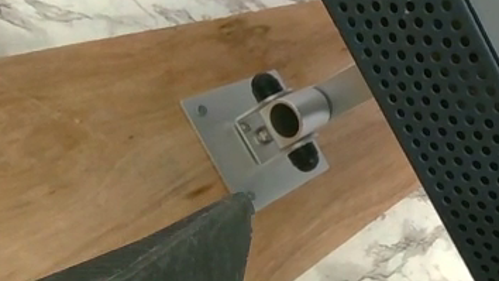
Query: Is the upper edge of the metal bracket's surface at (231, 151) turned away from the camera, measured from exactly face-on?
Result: Yes.
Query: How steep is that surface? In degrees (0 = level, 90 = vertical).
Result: 3 degrees.
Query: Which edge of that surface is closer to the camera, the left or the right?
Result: Left.
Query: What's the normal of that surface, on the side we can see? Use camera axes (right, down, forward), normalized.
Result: x=0.51, y=-0.33, z=-0.80
